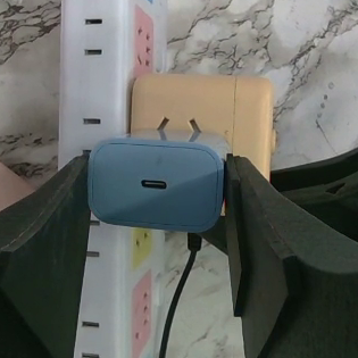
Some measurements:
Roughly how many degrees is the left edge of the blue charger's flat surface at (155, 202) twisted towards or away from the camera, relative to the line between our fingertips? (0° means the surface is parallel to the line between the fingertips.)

6 degrees away.

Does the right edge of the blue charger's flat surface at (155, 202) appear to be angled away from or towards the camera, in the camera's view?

Towards.

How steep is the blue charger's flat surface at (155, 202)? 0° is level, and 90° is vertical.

38 degrees.

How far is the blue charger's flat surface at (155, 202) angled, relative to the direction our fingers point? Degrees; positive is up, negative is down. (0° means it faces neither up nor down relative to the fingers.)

41

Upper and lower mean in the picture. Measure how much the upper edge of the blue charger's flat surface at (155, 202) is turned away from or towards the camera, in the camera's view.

21 degrees towards.

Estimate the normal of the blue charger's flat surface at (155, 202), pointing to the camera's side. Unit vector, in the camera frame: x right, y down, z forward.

(-0.11, 0.30, -0.95)

